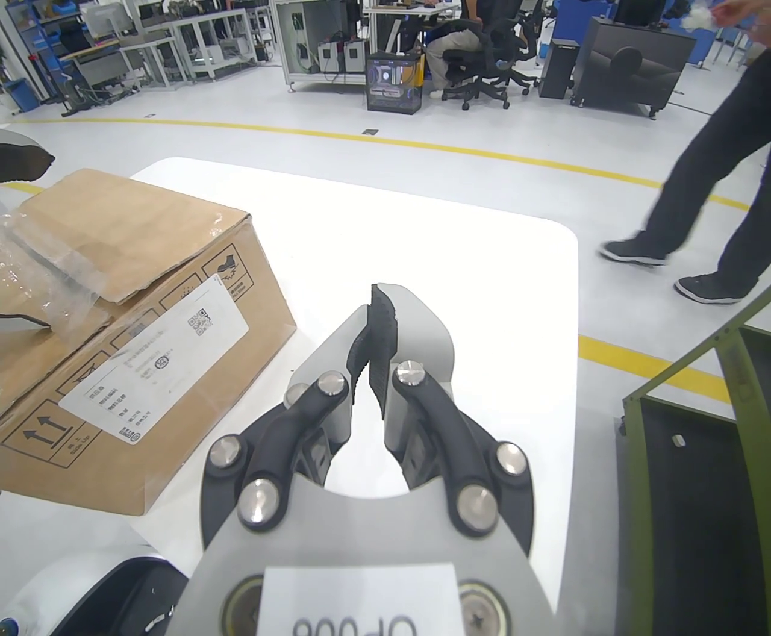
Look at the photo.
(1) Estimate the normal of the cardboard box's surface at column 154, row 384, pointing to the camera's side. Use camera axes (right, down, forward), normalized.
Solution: (0.88, 0.36, -0.31)
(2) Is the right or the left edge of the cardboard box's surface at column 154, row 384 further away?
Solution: right
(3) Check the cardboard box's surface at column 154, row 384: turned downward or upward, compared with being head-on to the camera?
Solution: down
